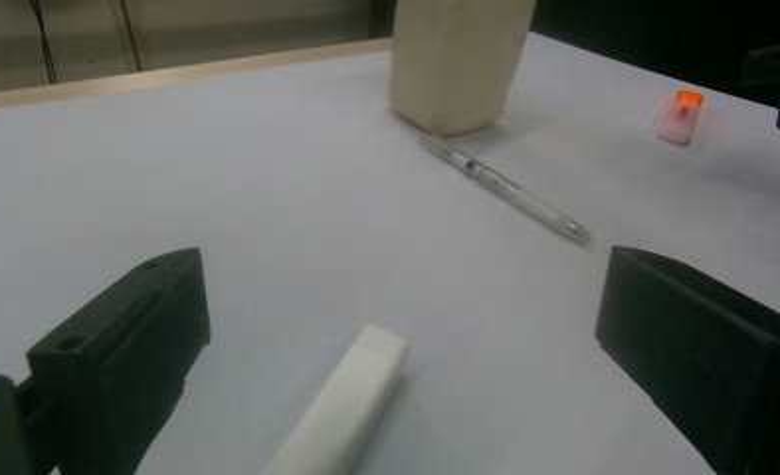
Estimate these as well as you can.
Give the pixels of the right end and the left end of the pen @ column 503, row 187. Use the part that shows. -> column 590, row 241 and column 422, row 137
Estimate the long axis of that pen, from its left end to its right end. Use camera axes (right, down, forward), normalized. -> x=0.62, y=0.55, z=-0.55
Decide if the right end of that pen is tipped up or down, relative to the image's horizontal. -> Down
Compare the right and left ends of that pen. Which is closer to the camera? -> Right
